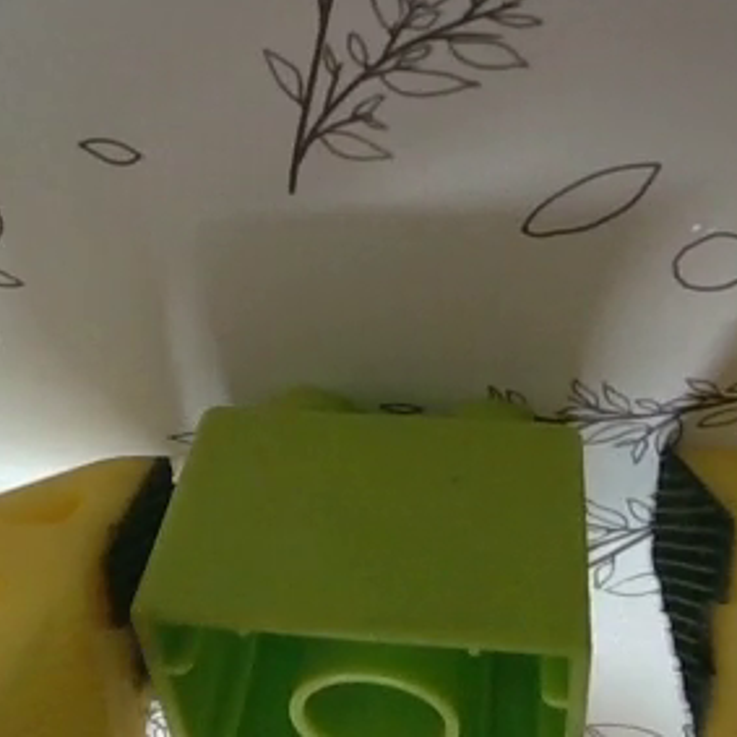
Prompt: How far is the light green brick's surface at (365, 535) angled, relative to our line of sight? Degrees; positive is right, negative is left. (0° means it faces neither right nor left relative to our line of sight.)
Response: -5

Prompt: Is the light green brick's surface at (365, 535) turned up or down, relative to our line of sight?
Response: Up

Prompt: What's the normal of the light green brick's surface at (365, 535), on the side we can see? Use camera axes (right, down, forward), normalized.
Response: (-0.07, -0.62, -0.78)

